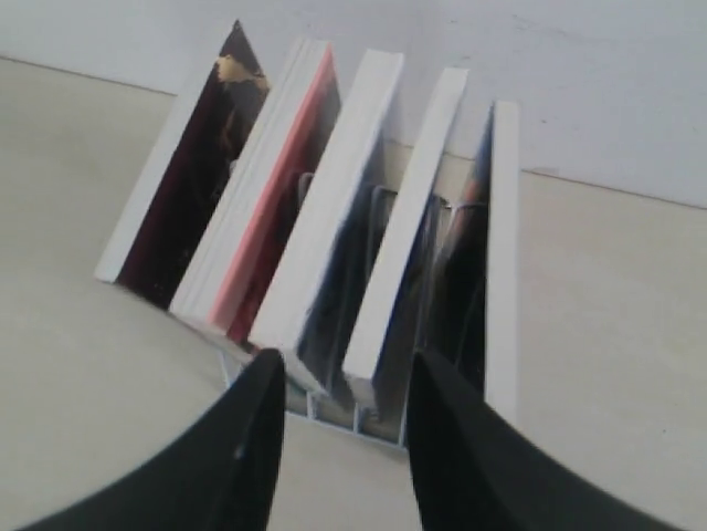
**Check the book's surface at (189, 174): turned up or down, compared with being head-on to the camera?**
Down

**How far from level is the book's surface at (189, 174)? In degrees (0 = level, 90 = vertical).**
85 degrees

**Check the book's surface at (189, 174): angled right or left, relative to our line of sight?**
Right

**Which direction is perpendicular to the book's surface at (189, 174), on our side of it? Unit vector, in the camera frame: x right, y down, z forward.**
x=0.94, y=0.16, z=-0.29

